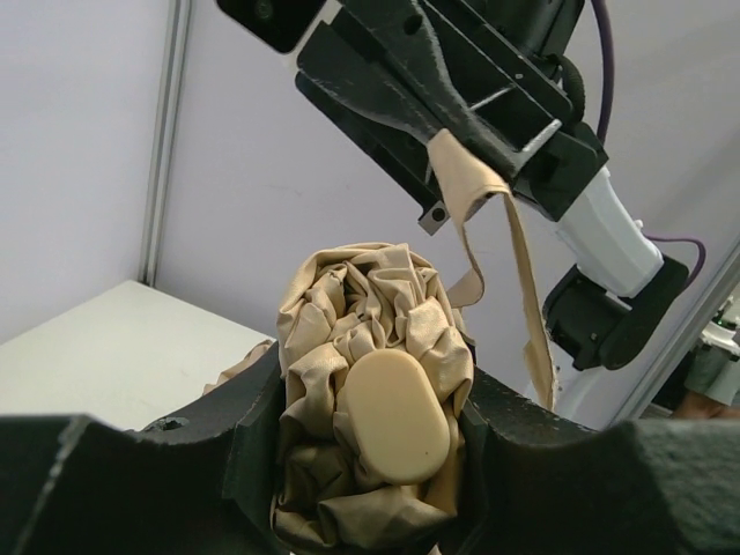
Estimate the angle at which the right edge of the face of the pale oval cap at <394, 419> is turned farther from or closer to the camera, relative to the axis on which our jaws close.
4° farther
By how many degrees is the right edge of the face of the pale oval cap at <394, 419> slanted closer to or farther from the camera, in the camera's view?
7° farther
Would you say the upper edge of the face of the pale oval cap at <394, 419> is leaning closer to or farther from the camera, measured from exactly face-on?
farther
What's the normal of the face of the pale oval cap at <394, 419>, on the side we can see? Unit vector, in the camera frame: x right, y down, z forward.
[0.06, -0.43, -0.90]
